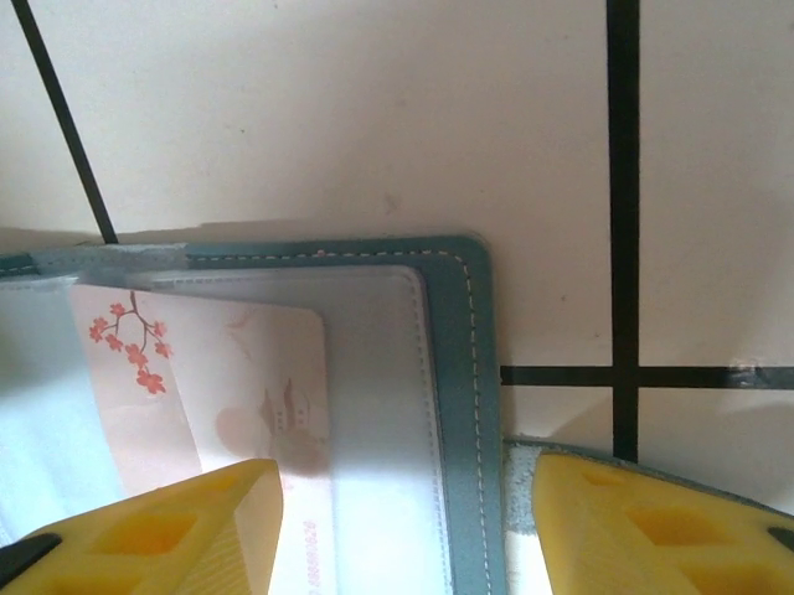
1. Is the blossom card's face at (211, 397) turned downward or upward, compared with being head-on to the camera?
down
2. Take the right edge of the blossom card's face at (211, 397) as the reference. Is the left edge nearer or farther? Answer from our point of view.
farther
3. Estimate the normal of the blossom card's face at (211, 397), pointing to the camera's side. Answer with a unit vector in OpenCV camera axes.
x=-0.26, y=0.29, z=-0.92
